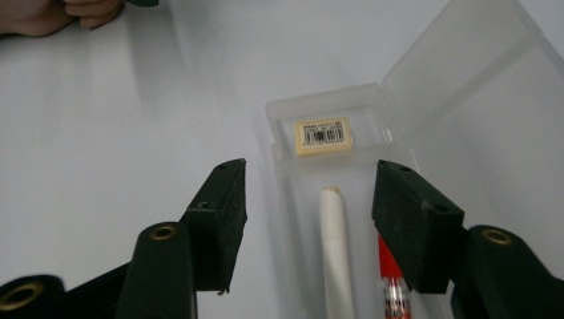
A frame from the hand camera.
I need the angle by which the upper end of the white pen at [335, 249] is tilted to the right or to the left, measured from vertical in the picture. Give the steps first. Ends: upper [330, 187]; lower [340, 318]
Result: left by 5°
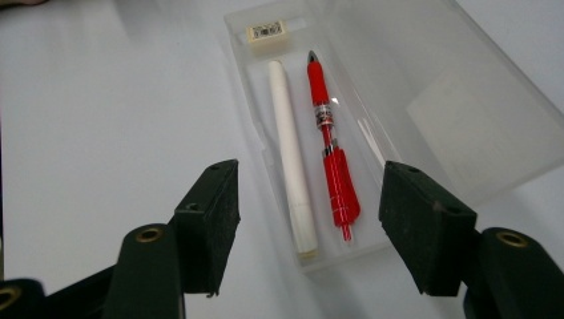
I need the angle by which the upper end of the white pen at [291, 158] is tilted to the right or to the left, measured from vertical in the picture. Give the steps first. Ends: upper [273, 60]; lower [308, 257]
Result: left by 10°
